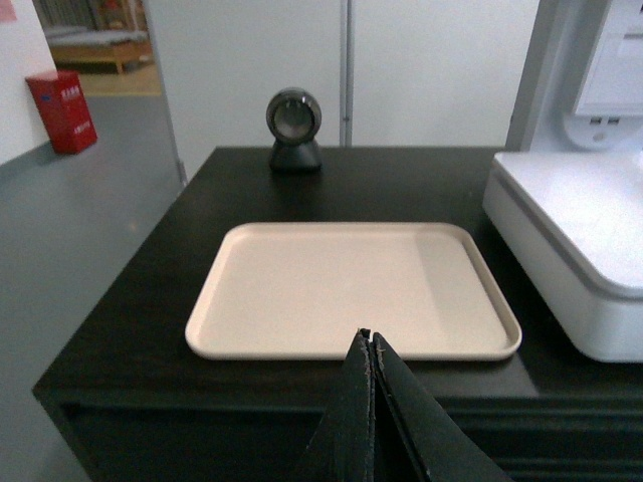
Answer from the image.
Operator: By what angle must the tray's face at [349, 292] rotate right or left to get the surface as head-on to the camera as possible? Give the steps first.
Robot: Normal (right, down, forward): [-0.04, -0.85, -0.53]
Result: 0 degrees.
